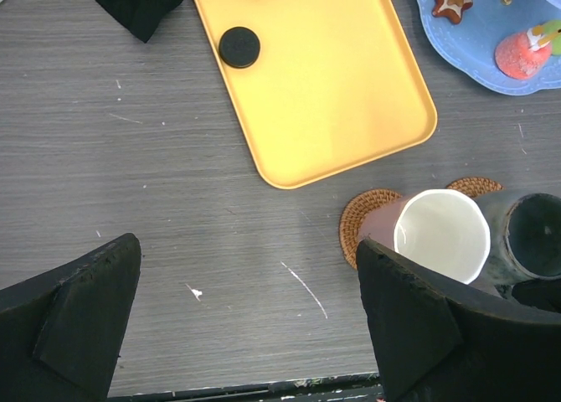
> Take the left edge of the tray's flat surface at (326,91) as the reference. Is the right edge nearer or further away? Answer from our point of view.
further away
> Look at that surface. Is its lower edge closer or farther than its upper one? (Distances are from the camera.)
closer
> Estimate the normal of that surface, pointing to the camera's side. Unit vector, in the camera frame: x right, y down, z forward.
(0.16, -0.10, -0.98)
